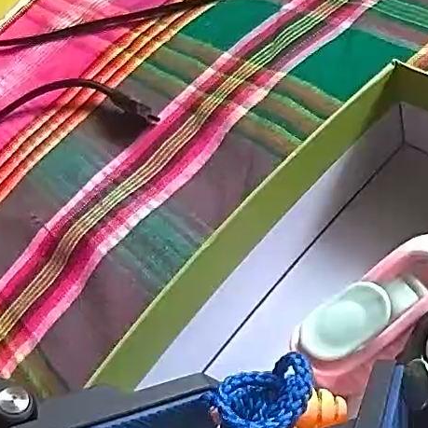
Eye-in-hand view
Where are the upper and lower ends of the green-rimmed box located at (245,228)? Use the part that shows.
(401,71) and (103,395)
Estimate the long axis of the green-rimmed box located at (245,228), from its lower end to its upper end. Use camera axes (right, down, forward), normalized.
x=0.68, y=-0.69, z=0.23
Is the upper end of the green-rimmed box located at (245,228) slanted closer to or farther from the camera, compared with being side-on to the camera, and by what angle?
farther by 17 degrees
